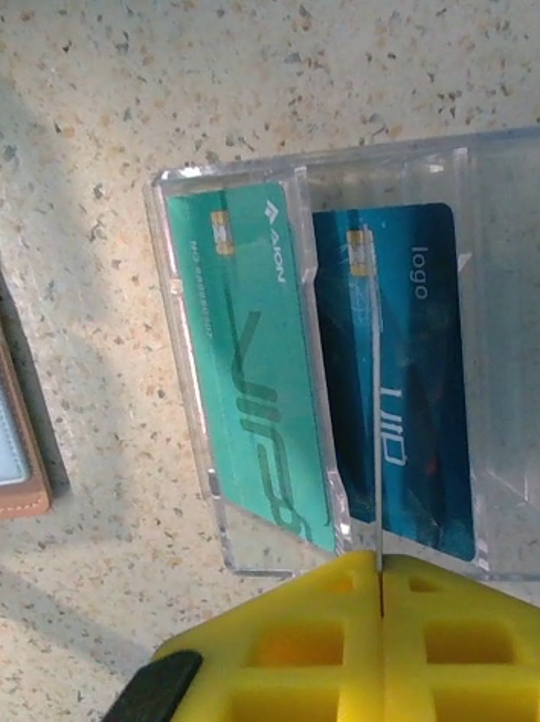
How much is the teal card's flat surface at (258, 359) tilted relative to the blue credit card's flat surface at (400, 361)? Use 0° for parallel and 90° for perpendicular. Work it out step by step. Normal (right, down, forward): (-0.79, 0.26, -0.56)
Other normal: (-0.76, 0.27, -0.60)
Result: 3 degrees
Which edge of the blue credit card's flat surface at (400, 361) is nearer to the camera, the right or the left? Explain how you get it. Normal (right, down, forward): (-0.76, 0.27, -0.60)
Result: The right edge
